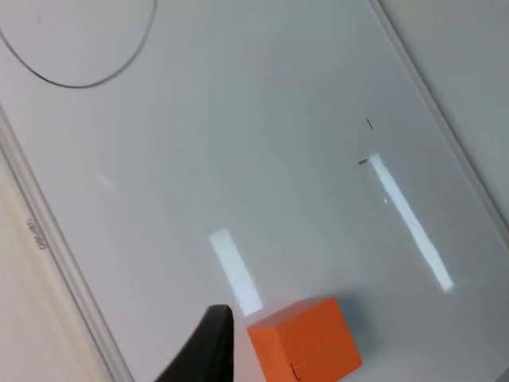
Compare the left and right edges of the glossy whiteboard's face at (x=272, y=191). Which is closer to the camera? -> left
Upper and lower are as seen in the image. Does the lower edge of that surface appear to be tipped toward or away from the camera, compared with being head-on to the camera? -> toward
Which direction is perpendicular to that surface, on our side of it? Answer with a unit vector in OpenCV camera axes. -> (0.37, -0.32, -0.87)
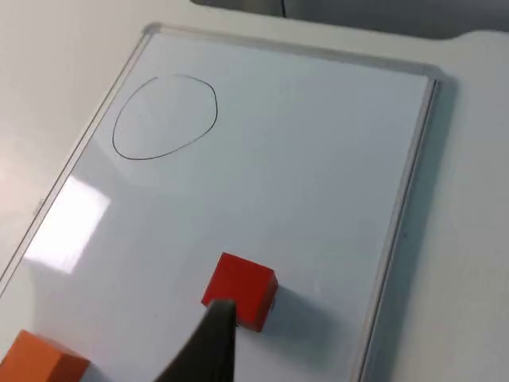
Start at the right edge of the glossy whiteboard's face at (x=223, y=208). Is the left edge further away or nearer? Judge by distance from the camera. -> further away
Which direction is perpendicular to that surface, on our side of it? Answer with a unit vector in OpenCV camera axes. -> (-0.19, -0.45, -0.87)
